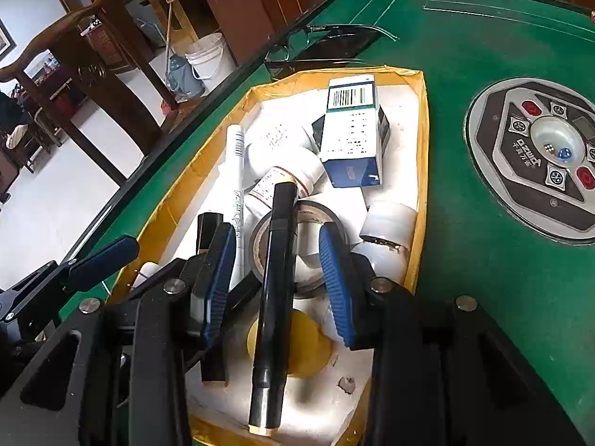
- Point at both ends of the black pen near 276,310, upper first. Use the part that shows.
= 285,181 and 265,435
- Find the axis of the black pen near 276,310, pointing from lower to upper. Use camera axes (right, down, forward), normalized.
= [0.04, -0.89, 0.45]
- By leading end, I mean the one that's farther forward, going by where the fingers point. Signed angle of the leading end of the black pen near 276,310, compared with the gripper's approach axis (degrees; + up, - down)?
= 35
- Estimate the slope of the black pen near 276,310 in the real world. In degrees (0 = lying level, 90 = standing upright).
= 3°
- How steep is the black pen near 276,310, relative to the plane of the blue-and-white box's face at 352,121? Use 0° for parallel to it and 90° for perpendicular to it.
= 3°
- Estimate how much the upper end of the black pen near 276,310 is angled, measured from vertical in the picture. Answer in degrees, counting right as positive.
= 5
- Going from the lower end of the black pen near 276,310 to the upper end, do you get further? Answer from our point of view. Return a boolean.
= True
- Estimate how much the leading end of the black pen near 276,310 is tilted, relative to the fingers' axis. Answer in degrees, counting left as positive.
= -5
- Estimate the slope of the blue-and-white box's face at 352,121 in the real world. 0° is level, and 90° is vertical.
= 6°
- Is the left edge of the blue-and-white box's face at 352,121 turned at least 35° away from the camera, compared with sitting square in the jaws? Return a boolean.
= False
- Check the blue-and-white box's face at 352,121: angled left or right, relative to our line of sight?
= Left
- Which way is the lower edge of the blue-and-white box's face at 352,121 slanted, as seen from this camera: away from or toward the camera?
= Toward
